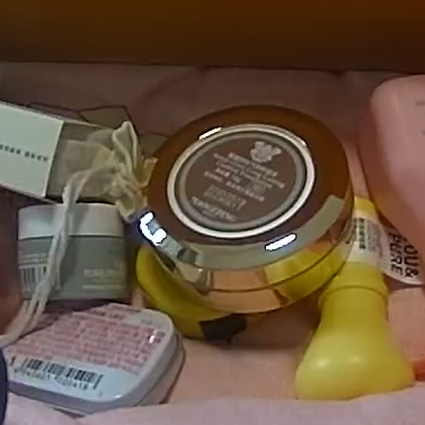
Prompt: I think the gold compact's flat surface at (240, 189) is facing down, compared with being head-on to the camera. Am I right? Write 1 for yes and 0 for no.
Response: 0

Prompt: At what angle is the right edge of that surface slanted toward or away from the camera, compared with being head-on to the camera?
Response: 12° toward the camera

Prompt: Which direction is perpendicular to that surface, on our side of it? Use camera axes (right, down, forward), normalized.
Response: (-0.20, -0.58, -0.79)

